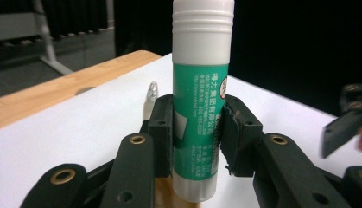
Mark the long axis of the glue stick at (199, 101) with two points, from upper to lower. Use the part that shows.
(208, 0) and (190, 201)
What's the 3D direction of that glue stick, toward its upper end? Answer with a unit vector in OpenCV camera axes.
(0.07, -0.97, -0.23)
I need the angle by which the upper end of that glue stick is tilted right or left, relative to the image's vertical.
5 degrees right.
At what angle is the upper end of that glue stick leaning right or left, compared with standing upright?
11 degrees left.
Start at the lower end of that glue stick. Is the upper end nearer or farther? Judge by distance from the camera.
Nearer.
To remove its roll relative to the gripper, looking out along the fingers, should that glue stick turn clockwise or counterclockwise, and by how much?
Turn it 4 degrees counterclockwise.
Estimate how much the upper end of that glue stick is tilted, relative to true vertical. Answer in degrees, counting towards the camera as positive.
-22
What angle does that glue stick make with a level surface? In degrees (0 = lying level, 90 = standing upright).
66 degrees.
